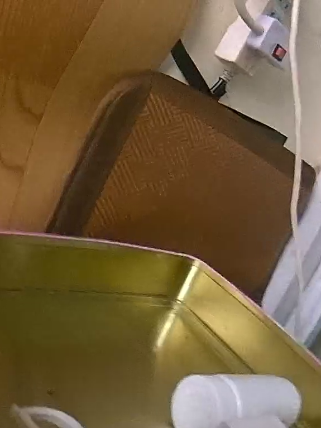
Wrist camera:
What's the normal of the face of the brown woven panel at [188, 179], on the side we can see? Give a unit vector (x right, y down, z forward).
[0.51, 0.39, -0.77]
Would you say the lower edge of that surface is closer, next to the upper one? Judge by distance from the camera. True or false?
false
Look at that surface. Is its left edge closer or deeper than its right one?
closer
